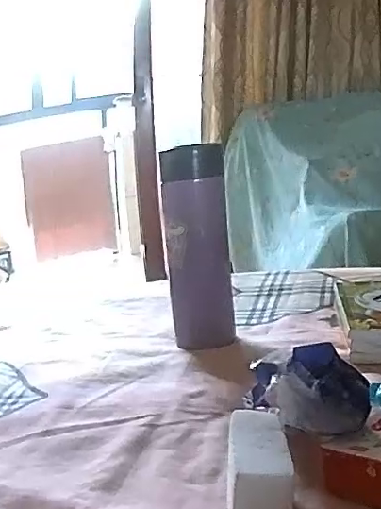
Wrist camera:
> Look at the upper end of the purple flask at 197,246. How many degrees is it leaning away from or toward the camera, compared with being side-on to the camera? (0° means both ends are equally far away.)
toward by 5°
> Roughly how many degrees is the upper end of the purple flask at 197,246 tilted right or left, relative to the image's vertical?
left by 4°
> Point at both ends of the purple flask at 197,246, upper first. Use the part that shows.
191,144 and 206,349
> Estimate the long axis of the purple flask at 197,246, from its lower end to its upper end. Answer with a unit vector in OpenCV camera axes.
[-0.09, -0.99, -0.10]
